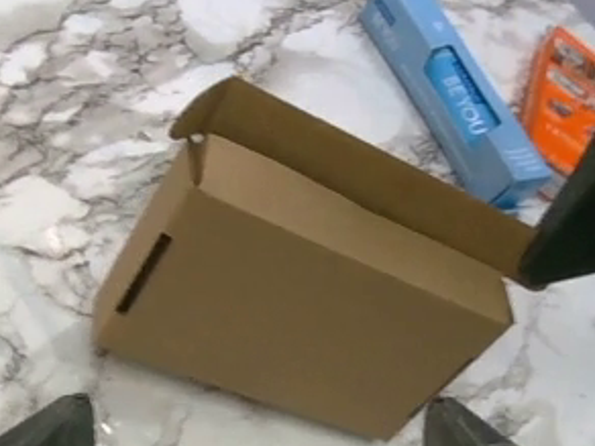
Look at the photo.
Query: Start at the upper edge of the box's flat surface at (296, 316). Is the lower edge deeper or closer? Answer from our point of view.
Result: Deeper.
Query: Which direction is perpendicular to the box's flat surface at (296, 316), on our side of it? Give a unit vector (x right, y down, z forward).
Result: x=0.02, y=0.64, z=-0.77
